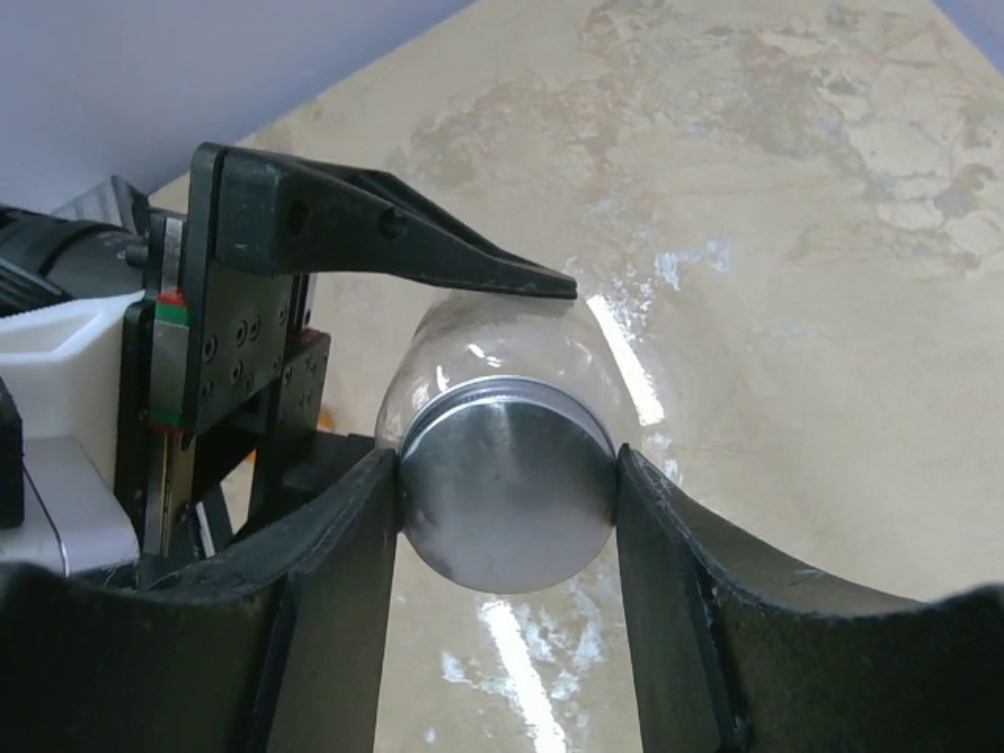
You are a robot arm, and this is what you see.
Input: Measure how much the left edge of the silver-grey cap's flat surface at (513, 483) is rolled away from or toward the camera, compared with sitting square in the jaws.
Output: 0 degrees
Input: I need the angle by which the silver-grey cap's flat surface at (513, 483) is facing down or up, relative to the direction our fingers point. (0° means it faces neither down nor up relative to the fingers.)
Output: up by 30 degrees
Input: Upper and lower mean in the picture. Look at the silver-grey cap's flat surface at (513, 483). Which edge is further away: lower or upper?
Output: the lower edge
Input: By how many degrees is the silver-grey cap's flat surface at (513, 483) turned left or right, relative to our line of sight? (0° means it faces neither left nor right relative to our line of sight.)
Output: left by 1 degree
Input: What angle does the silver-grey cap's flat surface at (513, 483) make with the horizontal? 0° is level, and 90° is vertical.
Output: 37 degrees
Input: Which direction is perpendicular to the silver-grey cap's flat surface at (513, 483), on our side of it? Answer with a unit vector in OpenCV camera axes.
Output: x=-0.03, y=0.33, z=-0.94
